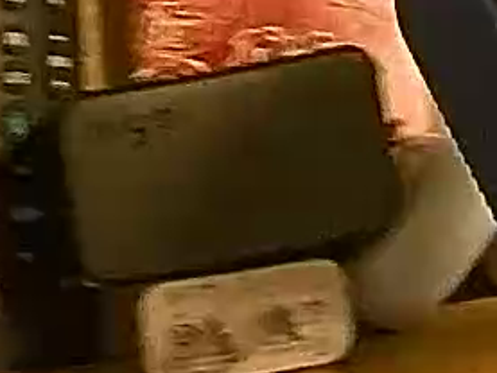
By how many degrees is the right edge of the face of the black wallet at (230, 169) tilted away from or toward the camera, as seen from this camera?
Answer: 6° away
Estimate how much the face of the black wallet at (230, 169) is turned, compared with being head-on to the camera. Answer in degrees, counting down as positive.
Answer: -8
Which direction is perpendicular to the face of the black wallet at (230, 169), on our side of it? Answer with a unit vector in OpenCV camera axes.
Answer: x=0.12, y=-0.12, z=-0.99
